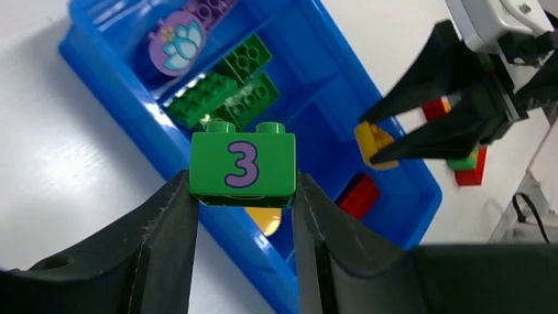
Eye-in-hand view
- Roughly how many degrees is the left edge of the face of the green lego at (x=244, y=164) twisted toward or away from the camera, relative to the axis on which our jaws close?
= Away by 2 degrees.
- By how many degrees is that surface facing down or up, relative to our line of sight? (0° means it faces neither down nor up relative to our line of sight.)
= Up by 10 degrees.
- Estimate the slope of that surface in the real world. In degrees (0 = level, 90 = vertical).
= 34 degrees.
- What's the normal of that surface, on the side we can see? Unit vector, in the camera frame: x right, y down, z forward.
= (0.01, -0.20, -0.98)
